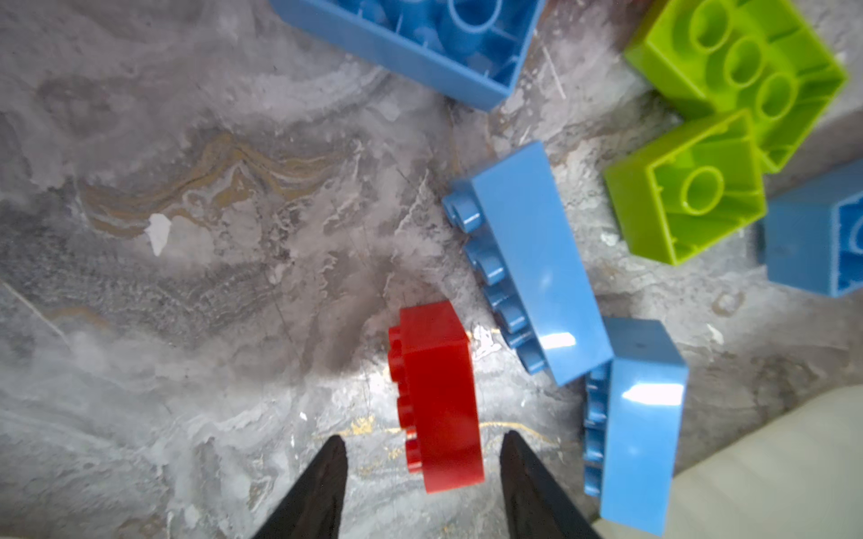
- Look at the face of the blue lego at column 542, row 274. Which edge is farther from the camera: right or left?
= the right edge
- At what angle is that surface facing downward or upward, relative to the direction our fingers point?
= upward by 10°
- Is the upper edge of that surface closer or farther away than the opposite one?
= closer
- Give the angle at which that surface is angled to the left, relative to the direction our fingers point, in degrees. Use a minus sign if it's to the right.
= -3
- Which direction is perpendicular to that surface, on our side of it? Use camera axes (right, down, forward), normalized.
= x=0.10, y=0.26, z=-0.96
